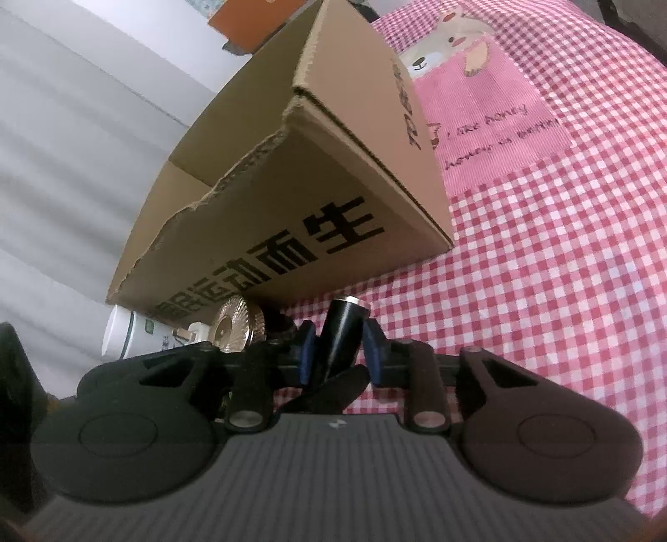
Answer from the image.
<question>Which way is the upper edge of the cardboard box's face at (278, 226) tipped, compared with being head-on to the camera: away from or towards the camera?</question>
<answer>Towards the camera.</answer>
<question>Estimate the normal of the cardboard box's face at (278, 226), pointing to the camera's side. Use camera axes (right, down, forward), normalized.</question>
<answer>[-0.01, 0.90, -0.45]</answer>
